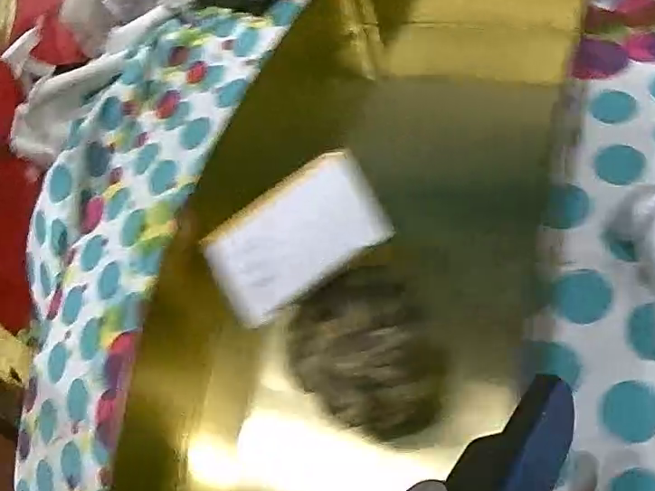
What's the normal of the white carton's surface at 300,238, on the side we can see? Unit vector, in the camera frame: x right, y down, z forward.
(-0.09, 0.00, -1.00)

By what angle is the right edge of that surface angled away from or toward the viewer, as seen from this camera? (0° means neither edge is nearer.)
8 degrees toward

